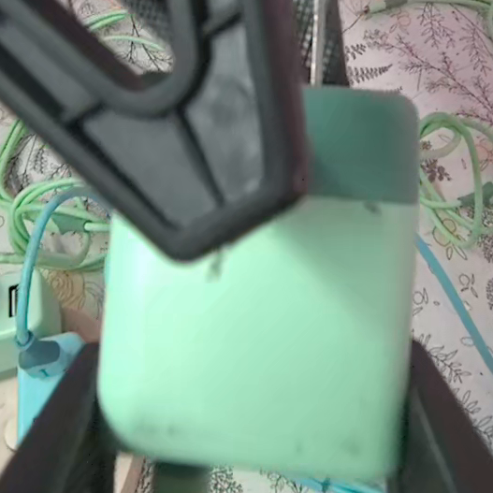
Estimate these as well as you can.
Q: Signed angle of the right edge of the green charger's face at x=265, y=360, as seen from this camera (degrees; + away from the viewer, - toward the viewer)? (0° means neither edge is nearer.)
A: -1
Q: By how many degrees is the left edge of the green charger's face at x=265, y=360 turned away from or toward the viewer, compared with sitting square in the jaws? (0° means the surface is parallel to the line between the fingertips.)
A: 3 deg away
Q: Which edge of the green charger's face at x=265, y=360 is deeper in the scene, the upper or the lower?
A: lower
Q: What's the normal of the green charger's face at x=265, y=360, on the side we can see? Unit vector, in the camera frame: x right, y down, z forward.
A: x=-0.05, y=0.23, z=-0.97
